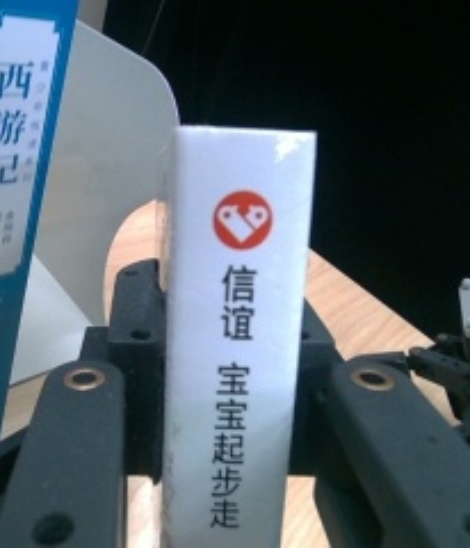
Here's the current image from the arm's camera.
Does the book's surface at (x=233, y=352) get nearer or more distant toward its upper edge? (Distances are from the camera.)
Nearer

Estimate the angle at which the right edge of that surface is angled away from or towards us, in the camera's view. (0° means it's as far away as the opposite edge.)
Away from us by 8 deg

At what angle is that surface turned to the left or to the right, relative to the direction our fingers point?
To the left by 2 deg

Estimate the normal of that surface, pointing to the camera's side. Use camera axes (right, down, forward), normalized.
(0.14, 0.24, -0.96)

